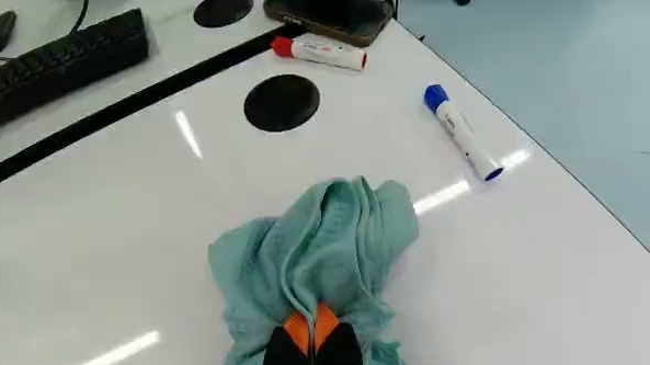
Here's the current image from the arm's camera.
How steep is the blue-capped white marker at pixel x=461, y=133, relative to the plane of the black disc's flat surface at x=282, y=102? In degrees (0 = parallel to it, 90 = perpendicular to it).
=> 1 deg
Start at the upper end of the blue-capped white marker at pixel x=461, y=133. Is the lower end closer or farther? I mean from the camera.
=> closer
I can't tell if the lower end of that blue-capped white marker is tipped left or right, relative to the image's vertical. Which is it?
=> right
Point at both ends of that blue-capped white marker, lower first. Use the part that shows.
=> x=493, y=178 and x=428, y=87
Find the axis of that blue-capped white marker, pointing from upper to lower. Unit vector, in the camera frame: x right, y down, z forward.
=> [0.35, 0.74, -0.57]
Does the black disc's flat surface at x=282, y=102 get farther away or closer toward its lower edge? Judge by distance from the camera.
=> closer
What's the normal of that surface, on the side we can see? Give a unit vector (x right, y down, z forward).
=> [-0.06, -0.61, -0.79]
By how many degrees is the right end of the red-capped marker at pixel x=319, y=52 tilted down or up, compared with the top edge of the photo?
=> down by 10 deg
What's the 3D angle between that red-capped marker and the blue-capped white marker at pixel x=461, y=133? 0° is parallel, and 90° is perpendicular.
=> 48 deg
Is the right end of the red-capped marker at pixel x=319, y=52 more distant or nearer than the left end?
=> nearer
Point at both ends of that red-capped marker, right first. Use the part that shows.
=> x=366, y=60 and x=271, y=44
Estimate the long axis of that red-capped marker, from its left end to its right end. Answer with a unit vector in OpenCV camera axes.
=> [0.93, 0.27, -0.27]
